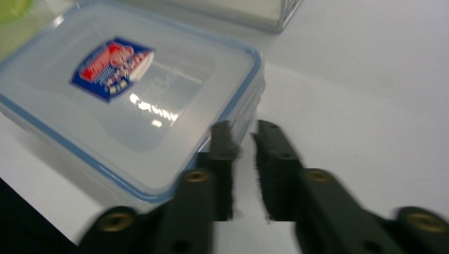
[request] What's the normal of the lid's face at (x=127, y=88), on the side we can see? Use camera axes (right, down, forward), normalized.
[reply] x=-0.11, y=-0.47, z=-0.88
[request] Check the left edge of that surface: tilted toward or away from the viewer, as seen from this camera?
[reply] Away
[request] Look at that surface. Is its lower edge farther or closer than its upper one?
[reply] Closer
